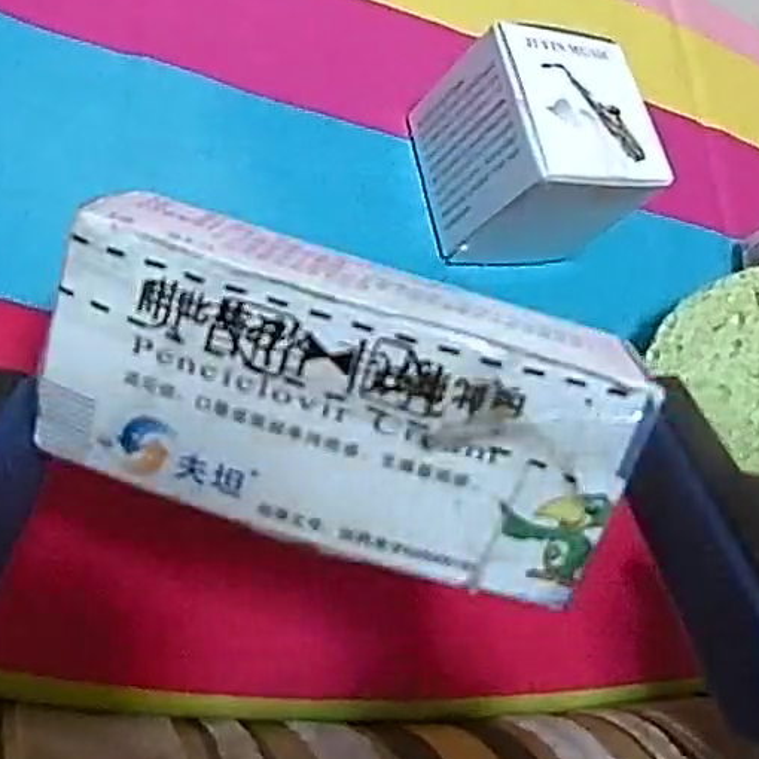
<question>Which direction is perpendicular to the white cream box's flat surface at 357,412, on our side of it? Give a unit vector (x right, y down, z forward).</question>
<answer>(-0.06, 0.33, -0.94)</answer>
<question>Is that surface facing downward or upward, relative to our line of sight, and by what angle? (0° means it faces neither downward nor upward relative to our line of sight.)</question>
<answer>Down by 21°.</answer>
